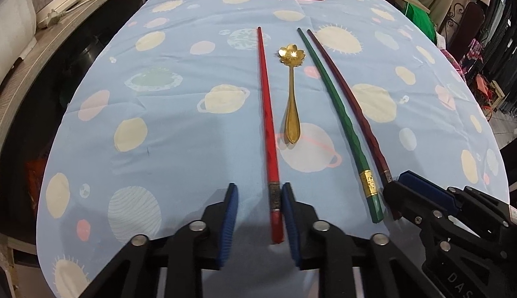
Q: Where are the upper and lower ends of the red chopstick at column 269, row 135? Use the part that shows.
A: column 258, row 27 and column 278, row 243
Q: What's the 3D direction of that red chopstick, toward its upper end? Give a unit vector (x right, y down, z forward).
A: [-0.05, -0.89, 0.45]
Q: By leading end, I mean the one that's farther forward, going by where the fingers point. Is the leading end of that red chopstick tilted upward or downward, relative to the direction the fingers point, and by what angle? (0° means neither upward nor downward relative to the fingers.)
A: Up by 44°.
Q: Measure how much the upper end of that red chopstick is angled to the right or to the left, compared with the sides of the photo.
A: Left by 5°.
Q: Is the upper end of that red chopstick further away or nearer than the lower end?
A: Further away.
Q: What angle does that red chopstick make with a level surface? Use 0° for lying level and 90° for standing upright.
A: 0°.
